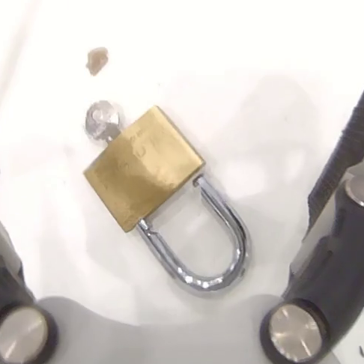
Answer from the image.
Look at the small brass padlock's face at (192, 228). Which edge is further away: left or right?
Left
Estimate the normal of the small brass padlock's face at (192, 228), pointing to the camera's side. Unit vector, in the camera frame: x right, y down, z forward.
[-0.24, 0.03, -0.97]
